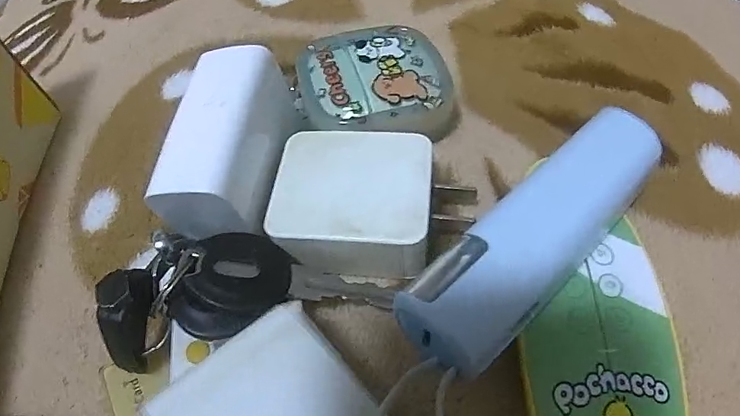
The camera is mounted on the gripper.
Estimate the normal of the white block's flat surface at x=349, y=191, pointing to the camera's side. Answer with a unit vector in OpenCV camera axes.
x=-0.07, y=-0.54, z=-0.84
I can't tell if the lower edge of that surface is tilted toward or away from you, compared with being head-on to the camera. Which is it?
Toward
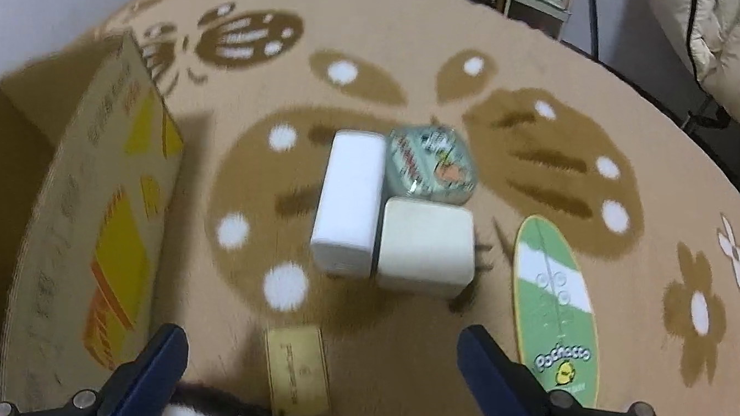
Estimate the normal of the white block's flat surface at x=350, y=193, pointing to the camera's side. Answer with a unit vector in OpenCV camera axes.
x=0.04, y=-0.43, z=-0.90
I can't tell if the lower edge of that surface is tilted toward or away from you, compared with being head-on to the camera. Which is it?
Toward
